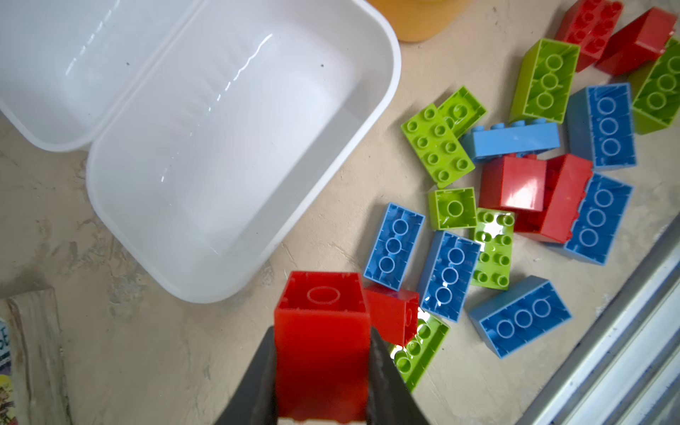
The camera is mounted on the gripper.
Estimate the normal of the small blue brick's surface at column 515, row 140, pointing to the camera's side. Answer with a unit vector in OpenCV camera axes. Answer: [-0.04, -0.02, -1.00]
